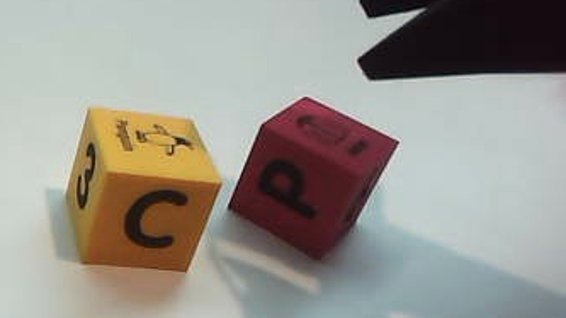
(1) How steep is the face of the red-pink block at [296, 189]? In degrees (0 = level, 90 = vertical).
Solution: 89 degrees
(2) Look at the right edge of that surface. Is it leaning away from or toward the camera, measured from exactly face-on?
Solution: toward
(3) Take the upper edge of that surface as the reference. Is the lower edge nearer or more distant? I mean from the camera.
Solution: more distant
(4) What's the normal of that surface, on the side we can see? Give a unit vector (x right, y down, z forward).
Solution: x=-0.41, y=0.31, z=-0.86
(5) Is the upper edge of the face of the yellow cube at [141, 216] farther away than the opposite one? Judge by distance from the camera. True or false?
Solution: false
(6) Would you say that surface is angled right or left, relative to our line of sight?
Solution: right
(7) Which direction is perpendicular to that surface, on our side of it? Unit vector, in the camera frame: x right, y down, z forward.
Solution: x=0.31, y=0.57, z=-0.76
